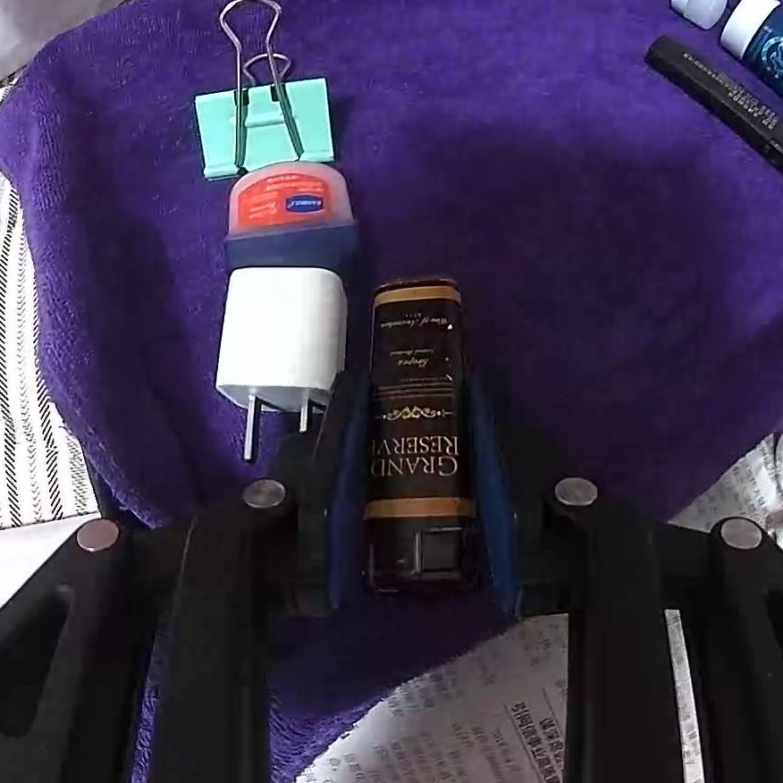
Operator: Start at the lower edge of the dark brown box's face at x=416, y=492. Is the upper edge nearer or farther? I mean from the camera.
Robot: Farther.
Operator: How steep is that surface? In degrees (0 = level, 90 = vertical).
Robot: 10 deg.
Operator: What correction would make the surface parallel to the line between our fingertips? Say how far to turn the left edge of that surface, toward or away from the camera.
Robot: Turn it 7 deg toward the camera.
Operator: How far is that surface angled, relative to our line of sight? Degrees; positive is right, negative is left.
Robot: -7
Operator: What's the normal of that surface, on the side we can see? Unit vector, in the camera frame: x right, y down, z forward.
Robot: x=-0.16, y=-0.32, z=-0.93
